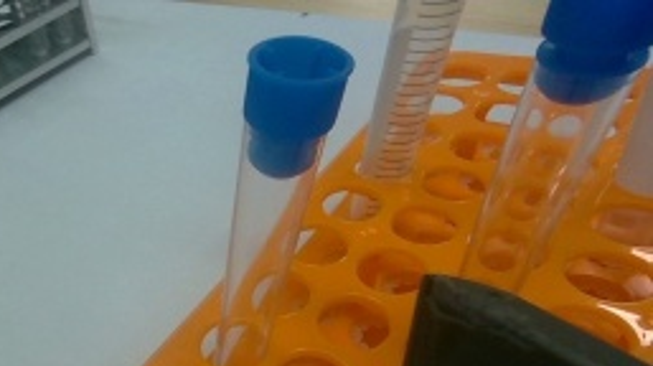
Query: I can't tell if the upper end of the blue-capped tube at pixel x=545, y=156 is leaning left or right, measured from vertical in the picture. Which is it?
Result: right
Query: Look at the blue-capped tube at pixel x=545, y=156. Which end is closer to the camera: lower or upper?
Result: upper
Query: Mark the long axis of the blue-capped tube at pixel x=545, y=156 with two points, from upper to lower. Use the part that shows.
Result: x=610, y=0 and x=495, y=285
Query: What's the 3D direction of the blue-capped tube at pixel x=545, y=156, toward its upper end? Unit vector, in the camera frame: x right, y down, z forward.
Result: [-0.03, -0.71, -0.70]
